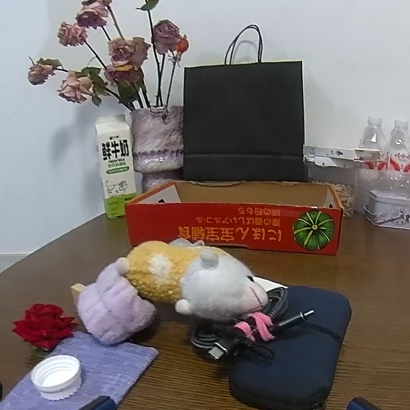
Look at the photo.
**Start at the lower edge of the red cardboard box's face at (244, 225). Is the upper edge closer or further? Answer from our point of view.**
closer

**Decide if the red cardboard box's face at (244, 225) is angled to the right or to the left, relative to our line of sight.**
to the left

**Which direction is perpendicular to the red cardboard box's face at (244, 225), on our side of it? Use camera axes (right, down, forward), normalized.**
(-0.25, 0.26, -0.93)

